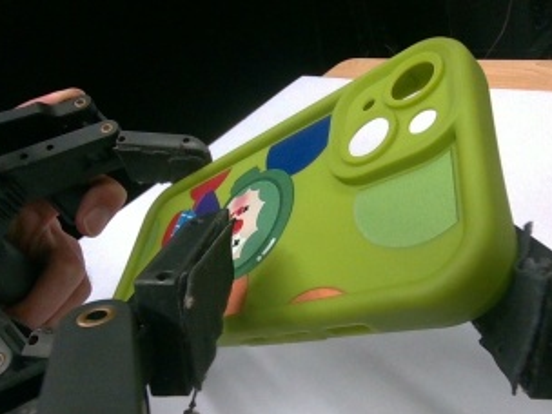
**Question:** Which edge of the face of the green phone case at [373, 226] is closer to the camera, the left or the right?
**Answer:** The right edge

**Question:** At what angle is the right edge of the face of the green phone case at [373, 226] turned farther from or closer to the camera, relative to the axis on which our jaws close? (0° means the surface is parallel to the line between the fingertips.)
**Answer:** Closer to the camera by 44 degrees

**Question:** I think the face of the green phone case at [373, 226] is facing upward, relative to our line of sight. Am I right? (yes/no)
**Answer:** Yes

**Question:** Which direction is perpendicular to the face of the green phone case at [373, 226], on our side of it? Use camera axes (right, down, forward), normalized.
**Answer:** (-0.72, -0.46, -0.52)

